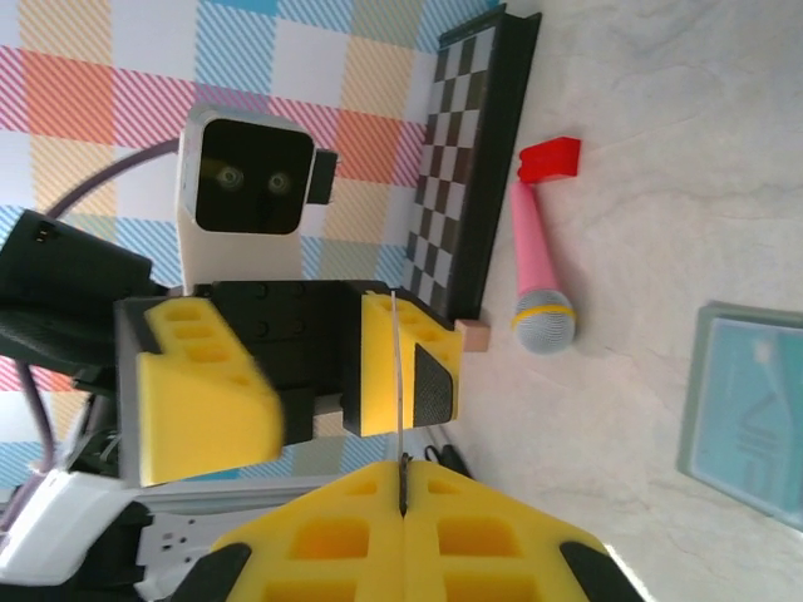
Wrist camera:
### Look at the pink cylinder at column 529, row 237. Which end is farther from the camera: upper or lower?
the upper end

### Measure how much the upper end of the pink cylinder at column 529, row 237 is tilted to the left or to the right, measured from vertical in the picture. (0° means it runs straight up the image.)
to the left by 9 deg

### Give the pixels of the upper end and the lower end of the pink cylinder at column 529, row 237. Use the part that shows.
column 520, row 181 and column 538, row 293

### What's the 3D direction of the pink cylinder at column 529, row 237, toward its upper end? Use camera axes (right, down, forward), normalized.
x=0.02, y=-0.84, z=0.55

